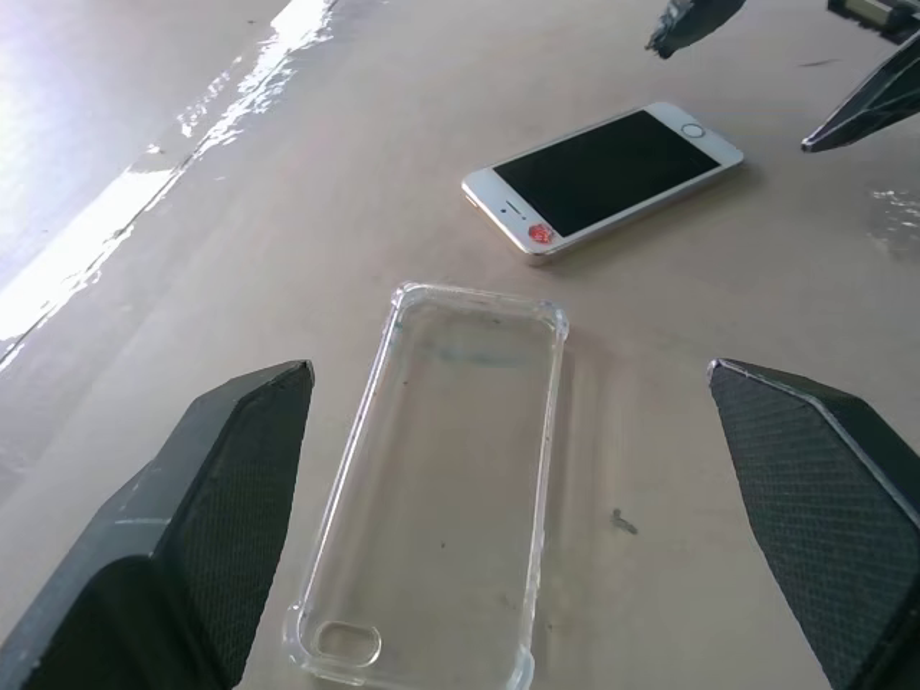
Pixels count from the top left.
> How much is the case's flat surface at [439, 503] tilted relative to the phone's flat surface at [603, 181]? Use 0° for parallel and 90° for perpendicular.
2°
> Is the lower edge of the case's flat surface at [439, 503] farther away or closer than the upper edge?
Closer
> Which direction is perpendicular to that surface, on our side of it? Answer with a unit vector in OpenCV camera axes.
(0.01, -0.61, -0.80)
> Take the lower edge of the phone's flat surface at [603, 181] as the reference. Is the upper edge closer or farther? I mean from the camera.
Farther
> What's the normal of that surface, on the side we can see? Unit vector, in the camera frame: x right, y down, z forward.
(-0.01, -0.58, -0.82)
